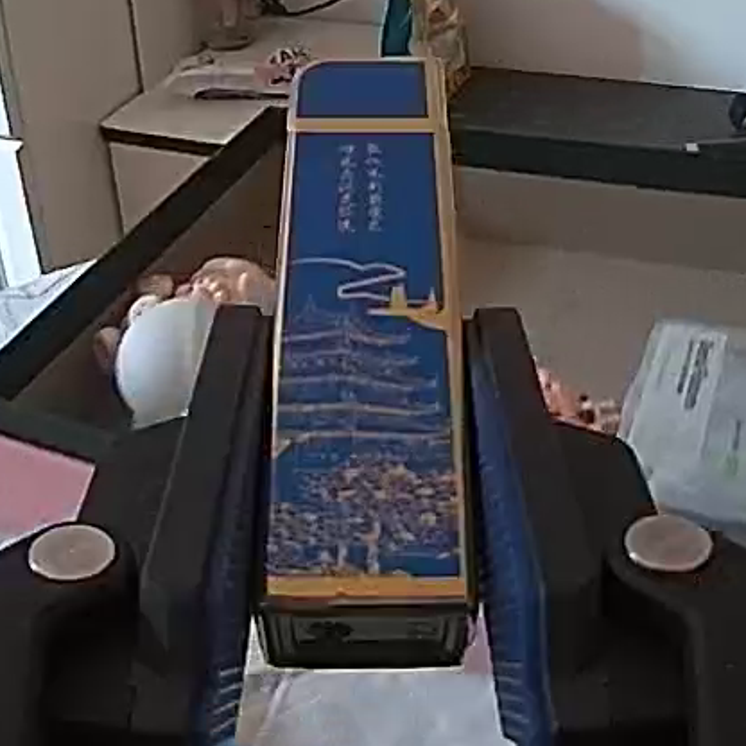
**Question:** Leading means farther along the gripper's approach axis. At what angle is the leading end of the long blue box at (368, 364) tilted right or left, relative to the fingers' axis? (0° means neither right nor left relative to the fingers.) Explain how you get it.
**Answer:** Ends: upper (368, 60); lower (367, 666)
Axis, lower to upper (right, down, forward): x=0.00, y=-0.79, z=0.62
Fingers: x=-0.01, y=-0.51, z=0.86
Result: 1 degree right.

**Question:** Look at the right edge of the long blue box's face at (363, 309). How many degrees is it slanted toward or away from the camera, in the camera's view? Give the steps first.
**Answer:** Normal (right, down, forward): x=0.00, y=-0.62, z=-0.78
Result: 1 degree toward.

